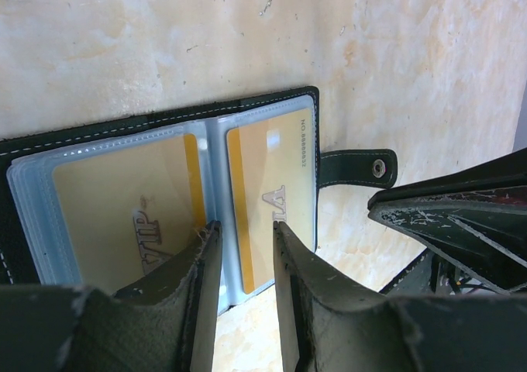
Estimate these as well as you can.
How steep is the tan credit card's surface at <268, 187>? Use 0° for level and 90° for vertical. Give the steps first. Normal (right, down, forward): (0.70, 0.21, -0.68)
Up: (0.70, 0.21, -0.68)
Result: 0°
